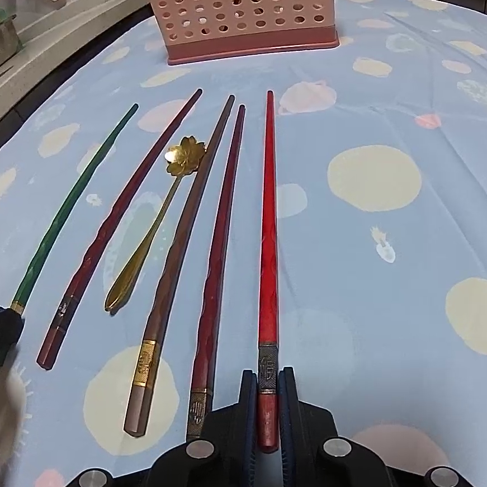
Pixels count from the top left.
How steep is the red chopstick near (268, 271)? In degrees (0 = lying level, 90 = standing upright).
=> 1°
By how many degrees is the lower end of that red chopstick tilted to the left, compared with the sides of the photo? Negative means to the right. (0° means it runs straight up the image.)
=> 0
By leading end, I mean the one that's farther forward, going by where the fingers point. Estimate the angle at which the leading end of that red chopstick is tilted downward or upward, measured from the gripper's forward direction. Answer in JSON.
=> {"direction": "up", "degrees": 45}
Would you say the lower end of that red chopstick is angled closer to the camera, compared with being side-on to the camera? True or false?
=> true
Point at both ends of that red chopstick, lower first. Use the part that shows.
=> (267, 452) and (270, 90)
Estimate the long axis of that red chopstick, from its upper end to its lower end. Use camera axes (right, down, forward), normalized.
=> x=-0.05, y=0.78, z=-0.62
